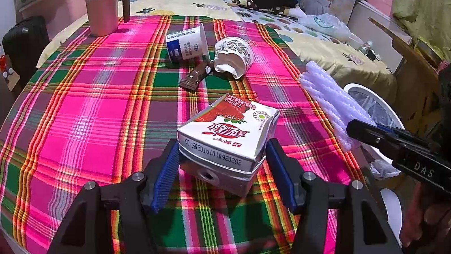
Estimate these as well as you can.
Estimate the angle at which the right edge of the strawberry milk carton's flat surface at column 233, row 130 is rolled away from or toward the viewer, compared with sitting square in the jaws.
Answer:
away from the viewer by 8 degrees
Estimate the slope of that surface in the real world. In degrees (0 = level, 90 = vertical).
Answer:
17 degrees
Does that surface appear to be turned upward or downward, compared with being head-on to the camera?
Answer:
upward
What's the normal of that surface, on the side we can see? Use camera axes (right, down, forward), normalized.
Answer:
x=0.15, y=-0.81, z=-0.57
